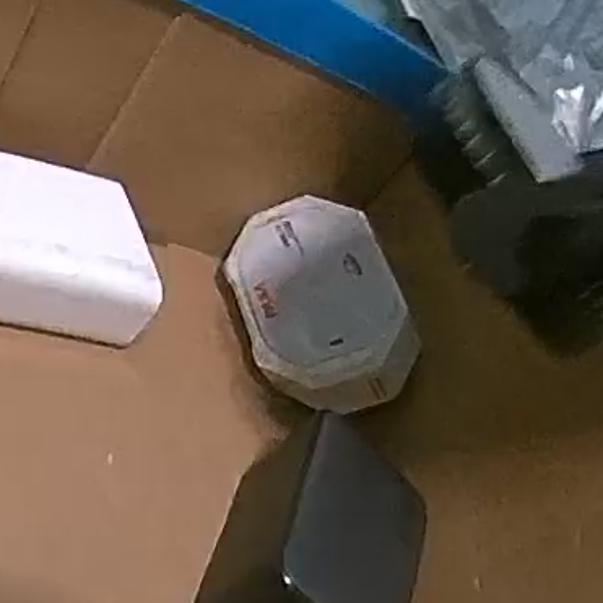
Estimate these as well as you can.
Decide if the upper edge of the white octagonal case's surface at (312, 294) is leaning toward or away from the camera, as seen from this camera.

Away

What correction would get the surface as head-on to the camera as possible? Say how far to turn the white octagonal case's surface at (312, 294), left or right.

Turn it right by 19°

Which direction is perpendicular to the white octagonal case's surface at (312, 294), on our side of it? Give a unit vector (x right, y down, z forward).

x=-0.28, y=-0.53, z=-0.80

